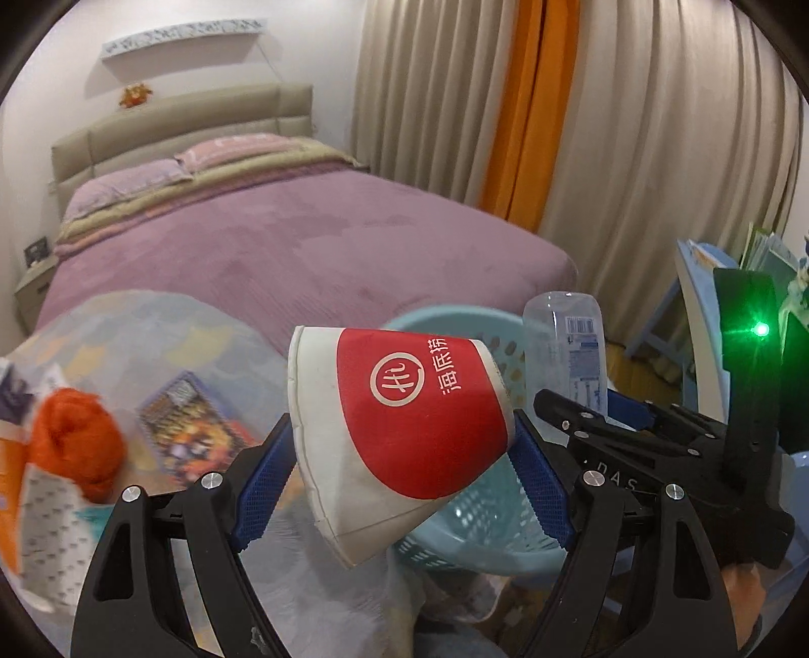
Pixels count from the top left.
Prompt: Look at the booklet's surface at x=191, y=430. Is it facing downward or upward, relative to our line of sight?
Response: upward

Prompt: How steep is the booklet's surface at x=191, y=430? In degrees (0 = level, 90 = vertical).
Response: 2 degrees

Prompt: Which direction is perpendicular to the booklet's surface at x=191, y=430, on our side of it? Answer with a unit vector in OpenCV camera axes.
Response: [0.10, -0.75, -0.65]

